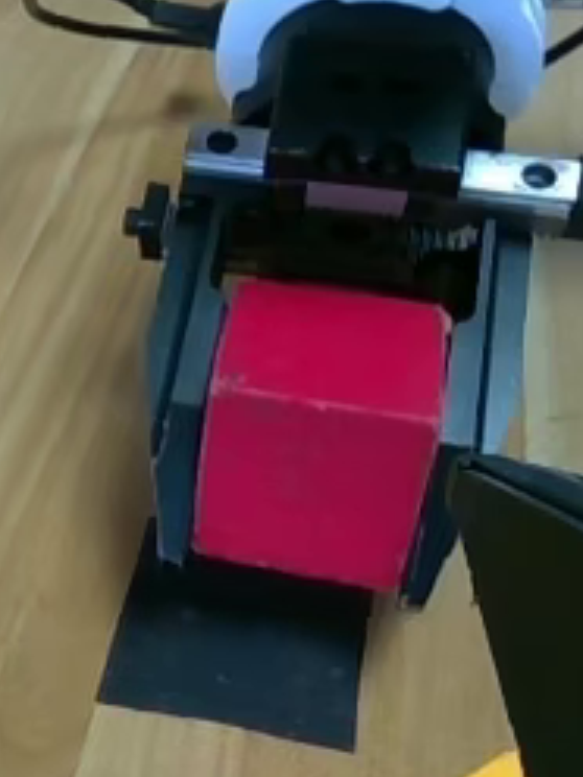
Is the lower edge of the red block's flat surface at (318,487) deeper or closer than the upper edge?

deeper

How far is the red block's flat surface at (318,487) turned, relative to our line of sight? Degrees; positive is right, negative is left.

-7

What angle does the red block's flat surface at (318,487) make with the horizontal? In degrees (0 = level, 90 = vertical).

83 degrees

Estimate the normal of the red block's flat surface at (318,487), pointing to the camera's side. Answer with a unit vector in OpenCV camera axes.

x=-0.11, y=0.49, z=-0.86

